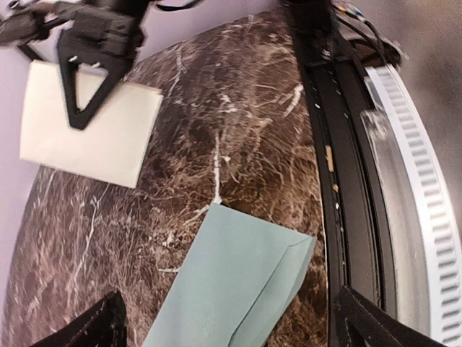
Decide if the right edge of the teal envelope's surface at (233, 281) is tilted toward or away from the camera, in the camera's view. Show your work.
Normal (right, down, forward): [-0.37, -0.45, -0.81]
Result: Toward the camera.
